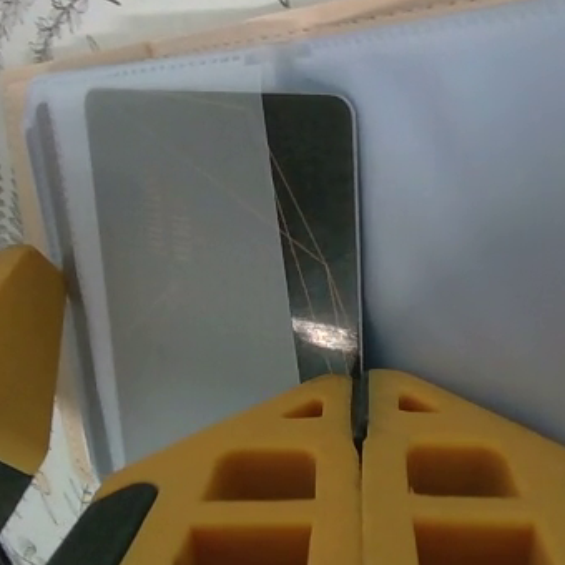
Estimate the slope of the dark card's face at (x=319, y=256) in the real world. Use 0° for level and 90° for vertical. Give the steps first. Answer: Normal (right, down, forward): [-0.71, 0.32, -0.63]
Up: [-0.72, 0.31, -0.63]
Result: 1 degree
